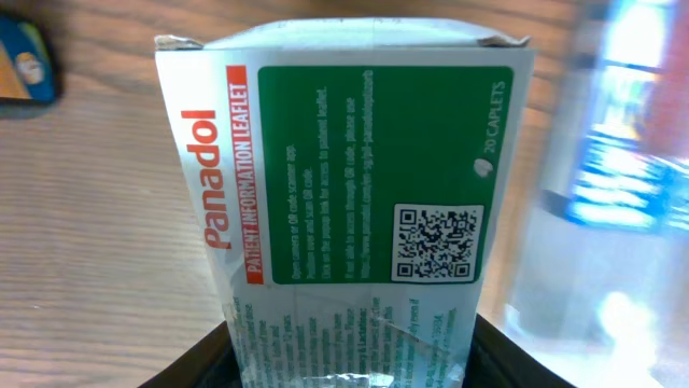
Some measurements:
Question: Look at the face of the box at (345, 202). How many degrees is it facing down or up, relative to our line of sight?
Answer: 23° down.

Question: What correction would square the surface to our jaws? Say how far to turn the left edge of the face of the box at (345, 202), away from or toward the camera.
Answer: Turn it 3° toward the camera.

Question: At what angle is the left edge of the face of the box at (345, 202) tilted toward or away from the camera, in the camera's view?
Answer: 4° away.

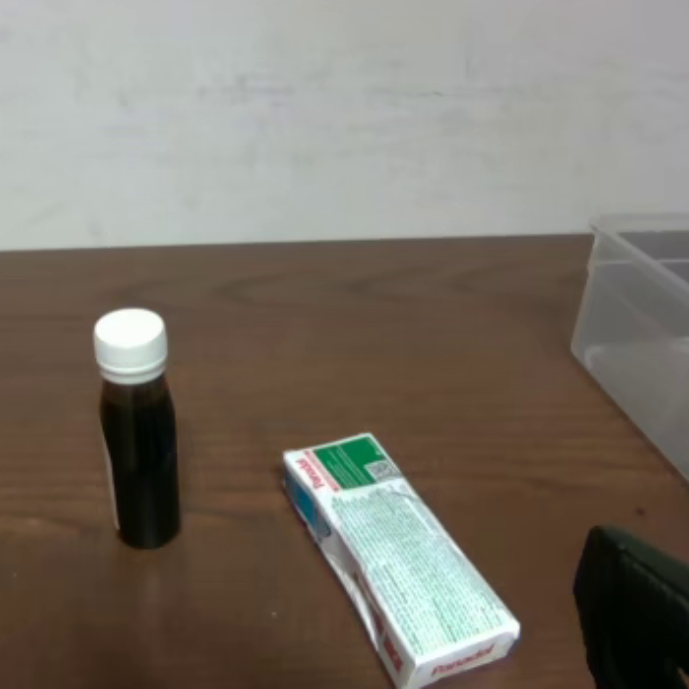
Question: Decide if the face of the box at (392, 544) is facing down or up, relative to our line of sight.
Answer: Up.

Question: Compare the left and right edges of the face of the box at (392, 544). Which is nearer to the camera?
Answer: Left.

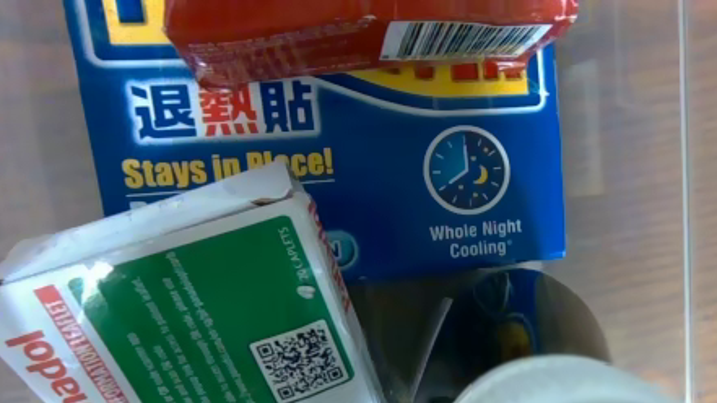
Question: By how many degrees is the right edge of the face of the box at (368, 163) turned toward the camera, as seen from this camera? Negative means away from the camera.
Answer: -3

